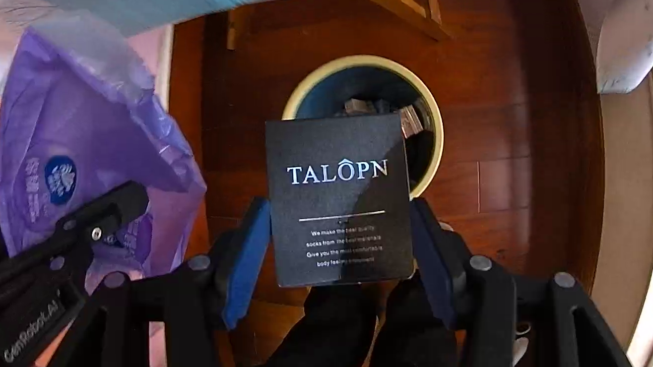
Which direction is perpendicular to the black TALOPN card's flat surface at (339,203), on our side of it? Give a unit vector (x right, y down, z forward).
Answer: (-0.02, -0.10, -0.99)
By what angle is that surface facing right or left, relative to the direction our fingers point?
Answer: right by 1 degree
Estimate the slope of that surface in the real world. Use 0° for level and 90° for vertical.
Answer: 17 degrees
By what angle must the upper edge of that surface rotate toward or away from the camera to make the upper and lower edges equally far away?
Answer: turn it toward the camera by 2 degrees
